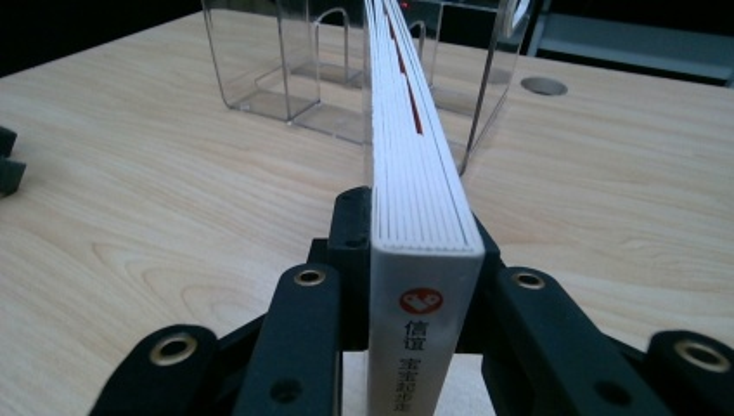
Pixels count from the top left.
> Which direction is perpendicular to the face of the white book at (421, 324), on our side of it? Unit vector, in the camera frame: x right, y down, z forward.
x=0.01, y=0.56, z=-0.83
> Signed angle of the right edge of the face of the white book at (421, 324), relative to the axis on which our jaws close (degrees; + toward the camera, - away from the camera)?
0
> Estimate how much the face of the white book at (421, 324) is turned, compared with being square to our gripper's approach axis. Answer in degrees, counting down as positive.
16
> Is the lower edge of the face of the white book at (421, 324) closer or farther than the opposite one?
Farther.
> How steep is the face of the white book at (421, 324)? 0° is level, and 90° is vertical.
82 degrees.
